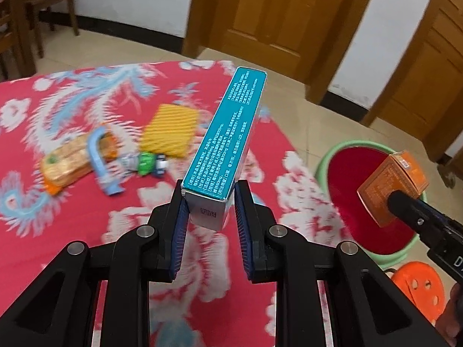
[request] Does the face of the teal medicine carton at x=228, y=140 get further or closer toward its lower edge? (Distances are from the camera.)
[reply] Closer
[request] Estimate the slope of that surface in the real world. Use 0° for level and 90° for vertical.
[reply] 14°
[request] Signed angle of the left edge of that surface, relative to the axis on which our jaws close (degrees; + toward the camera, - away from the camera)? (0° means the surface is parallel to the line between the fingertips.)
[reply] -3
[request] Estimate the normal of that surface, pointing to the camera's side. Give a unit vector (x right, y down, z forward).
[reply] x=0.03, y=-0.46, z=-0.89
